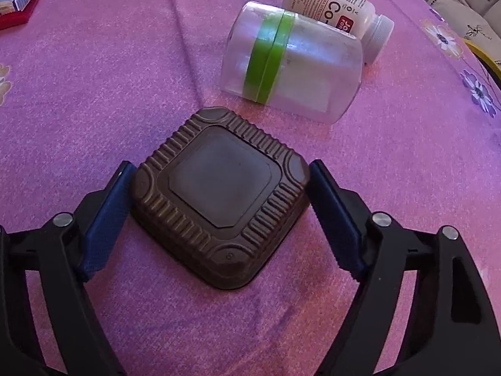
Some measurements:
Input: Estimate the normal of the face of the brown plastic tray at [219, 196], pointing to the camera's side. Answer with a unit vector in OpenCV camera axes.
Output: [0.16, -0.34, -0.92]
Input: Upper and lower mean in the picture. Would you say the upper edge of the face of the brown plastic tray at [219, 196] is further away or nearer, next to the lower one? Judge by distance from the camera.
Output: Further away
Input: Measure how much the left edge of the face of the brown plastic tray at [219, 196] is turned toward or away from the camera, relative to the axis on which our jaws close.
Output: 2° toward
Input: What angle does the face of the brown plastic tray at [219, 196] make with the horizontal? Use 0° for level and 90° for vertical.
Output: 1°
